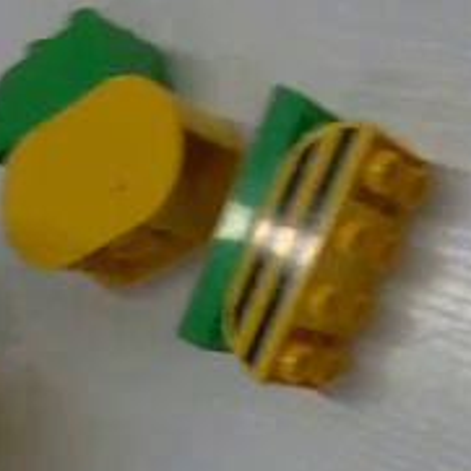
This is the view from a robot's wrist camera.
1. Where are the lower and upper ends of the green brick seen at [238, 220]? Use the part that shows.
[188, 342] and [292, 89]
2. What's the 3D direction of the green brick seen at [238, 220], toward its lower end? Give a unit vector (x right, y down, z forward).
x=-0.40, y=0.91, z=0.05
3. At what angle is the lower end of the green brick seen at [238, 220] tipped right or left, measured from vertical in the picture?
22 degrees left.
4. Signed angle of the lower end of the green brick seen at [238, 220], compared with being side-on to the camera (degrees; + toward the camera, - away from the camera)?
-2
